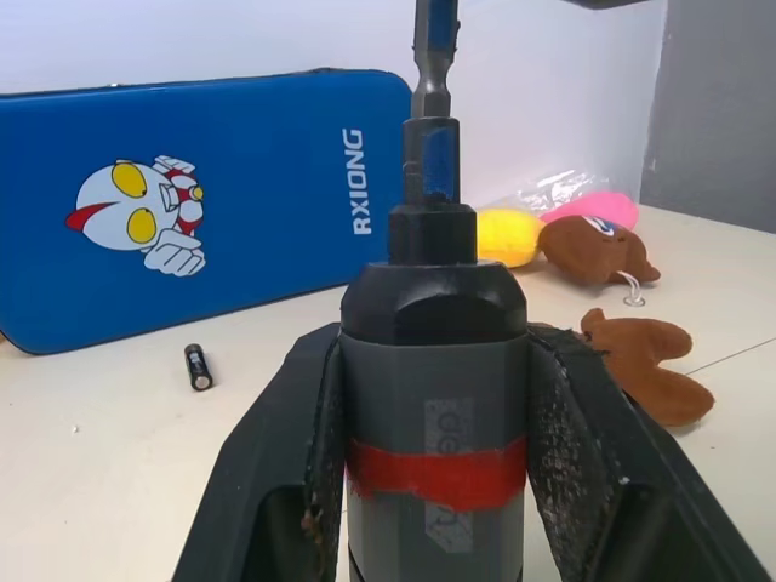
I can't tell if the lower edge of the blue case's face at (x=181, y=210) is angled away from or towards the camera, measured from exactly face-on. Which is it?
away from the camera
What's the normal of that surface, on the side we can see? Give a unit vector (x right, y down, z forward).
(0.43, 0.29, -0.85)
